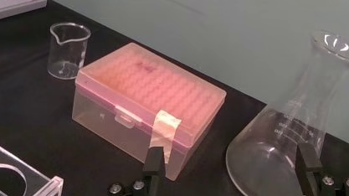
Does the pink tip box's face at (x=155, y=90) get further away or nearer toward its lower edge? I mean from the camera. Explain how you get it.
Normal (right, down, forward): (0.26, -0.74, -0.62)
Result: nearer
